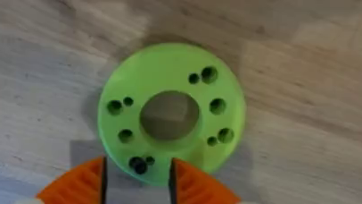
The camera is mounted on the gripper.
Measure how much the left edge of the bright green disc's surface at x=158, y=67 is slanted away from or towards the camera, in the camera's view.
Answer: 2 deg towards the camera.
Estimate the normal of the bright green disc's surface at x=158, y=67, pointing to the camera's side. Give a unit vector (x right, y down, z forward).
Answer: [0.10, 0.22, -0.97]
